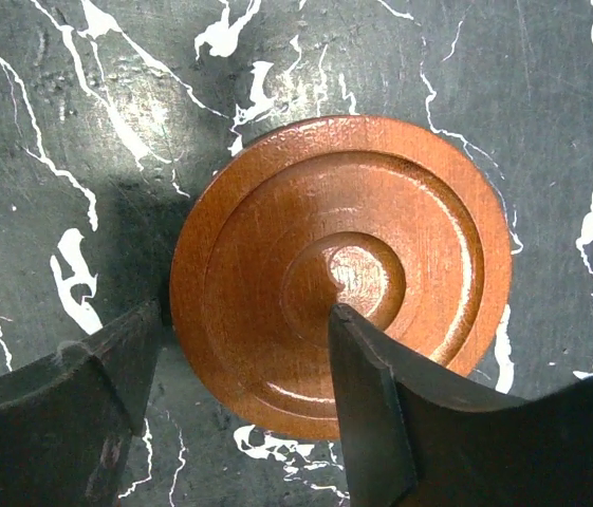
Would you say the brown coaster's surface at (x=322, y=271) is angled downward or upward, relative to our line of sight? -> Down.
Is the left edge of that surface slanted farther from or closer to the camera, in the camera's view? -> Closer.
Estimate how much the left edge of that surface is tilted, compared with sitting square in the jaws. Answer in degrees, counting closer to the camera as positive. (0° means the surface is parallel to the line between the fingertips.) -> 5
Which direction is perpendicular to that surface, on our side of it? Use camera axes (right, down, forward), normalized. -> x=0.16, y=0.27, z=-0.95
